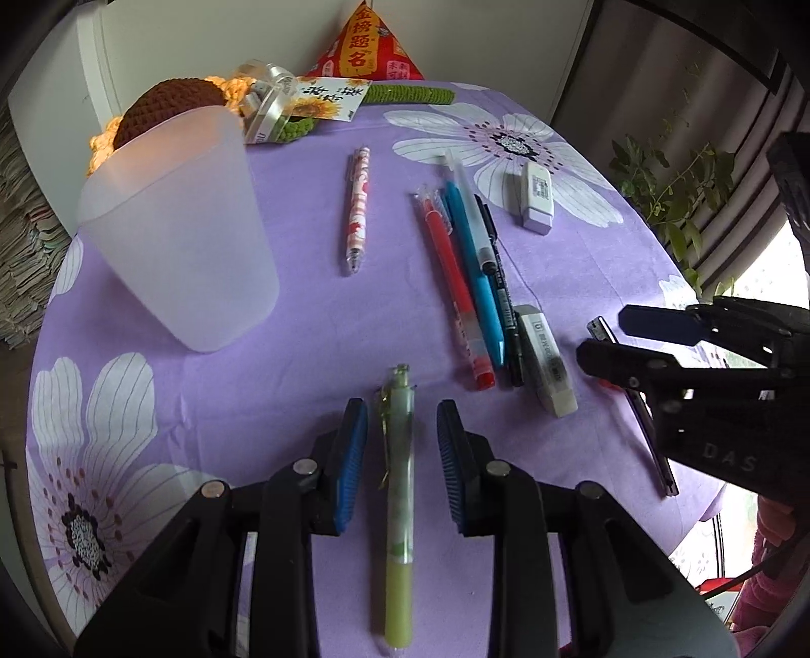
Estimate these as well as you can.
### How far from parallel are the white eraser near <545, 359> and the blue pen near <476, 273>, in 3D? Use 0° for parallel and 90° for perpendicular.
5°

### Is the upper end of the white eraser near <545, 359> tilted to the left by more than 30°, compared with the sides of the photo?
Nope

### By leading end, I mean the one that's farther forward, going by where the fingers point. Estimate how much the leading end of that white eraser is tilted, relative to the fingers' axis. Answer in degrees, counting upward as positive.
50

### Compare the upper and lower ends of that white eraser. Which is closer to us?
The lower end

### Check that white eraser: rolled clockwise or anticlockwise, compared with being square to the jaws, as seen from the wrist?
Anticlockwise

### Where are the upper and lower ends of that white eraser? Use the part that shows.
<525, 302> and <562, 416>

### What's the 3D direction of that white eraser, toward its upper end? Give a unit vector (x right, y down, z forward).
(-0.18, -0.89, 0.42)

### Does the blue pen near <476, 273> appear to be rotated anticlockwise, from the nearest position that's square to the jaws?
Yep

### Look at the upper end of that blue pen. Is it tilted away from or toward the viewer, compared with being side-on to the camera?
Away from the viewer

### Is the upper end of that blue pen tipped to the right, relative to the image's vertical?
Nope

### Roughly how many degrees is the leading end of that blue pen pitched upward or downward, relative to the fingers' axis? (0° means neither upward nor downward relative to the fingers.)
47° upward

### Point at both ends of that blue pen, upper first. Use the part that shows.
<446, 182> and <500, 367>

